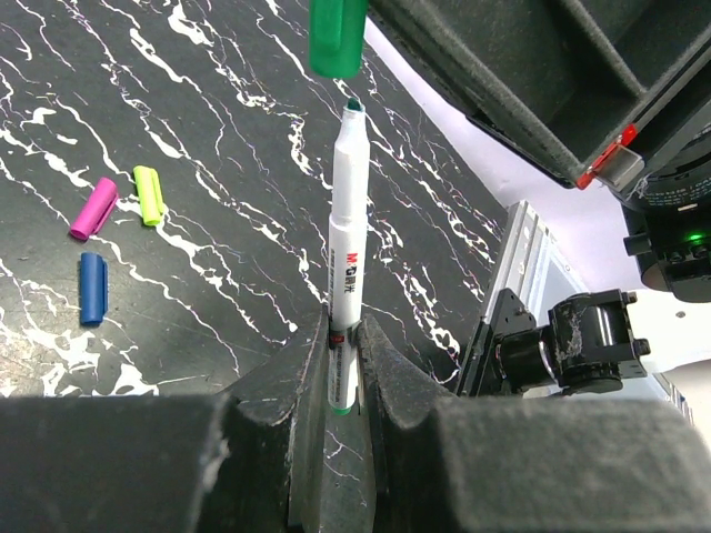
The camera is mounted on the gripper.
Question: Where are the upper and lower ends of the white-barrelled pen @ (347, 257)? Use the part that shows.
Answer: (354, 99) and (340, 413)

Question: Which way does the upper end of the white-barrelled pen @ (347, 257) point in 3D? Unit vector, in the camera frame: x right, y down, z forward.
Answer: [0.05, -0.74, -0.67]

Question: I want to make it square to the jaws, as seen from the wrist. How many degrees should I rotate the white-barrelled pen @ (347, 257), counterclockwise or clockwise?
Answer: Turn it counterclockwise by 2 degrees

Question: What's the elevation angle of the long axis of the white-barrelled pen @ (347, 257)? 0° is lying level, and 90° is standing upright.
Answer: 49 degrees

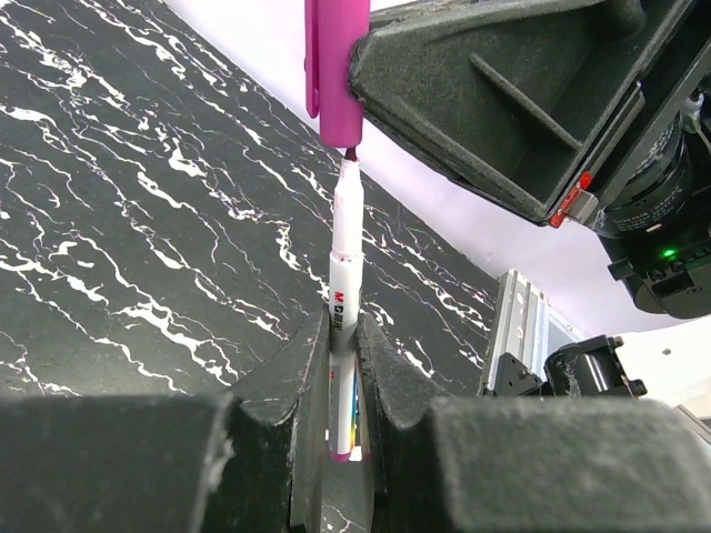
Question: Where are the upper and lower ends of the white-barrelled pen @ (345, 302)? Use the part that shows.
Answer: (352, 150) and (339, 461)

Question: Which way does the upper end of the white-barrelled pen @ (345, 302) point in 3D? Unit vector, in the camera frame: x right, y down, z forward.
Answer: [0.05, -0.86, -0.50]

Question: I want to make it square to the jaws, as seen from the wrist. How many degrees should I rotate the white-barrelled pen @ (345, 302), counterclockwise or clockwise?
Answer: Turn it counterclockwise by 2 degrees

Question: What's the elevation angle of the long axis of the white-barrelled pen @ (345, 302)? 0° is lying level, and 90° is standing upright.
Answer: 56 degrees

